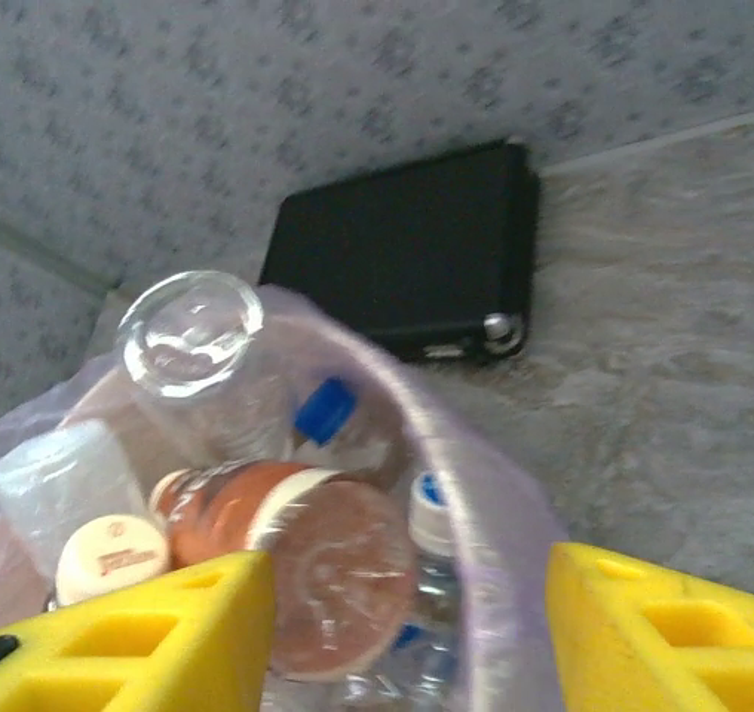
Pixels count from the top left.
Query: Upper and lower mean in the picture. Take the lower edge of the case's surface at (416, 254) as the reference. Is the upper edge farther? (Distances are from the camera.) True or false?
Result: True
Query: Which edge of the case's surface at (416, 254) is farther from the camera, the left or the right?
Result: Left
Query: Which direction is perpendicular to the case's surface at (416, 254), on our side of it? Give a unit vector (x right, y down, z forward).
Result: x=-0.53, y=-0.39, z=-0.76
